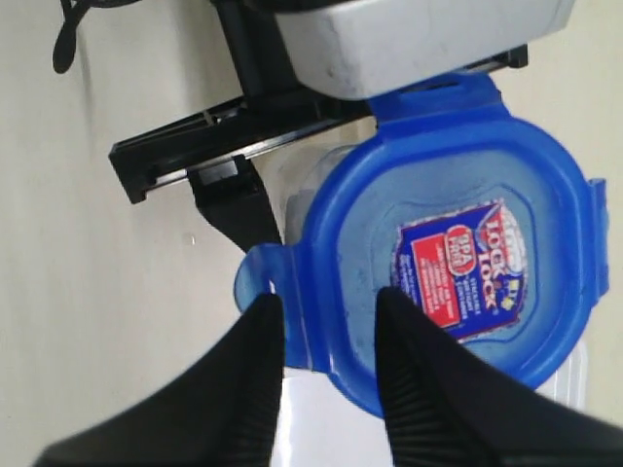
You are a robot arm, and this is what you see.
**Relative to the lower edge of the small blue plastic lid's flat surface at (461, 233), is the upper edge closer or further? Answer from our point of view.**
Closer.

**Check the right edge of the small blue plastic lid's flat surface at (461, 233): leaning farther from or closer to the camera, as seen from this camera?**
Farther from the camera.

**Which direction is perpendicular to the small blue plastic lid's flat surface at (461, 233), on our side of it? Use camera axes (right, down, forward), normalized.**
(0.24, 0.19, -0.95)

